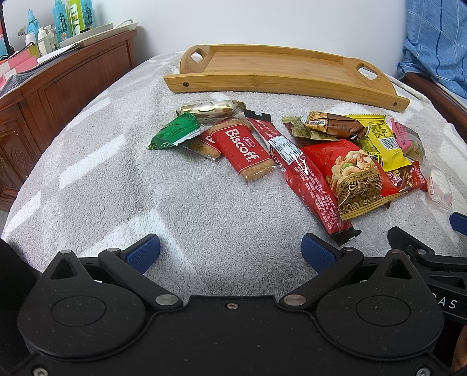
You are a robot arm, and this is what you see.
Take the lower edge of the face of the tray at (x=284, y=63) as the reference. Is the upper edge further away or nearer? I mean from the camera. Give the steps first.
Normal (right, down, forward): (0.00, -0.69, -0.72)
Result: Further away

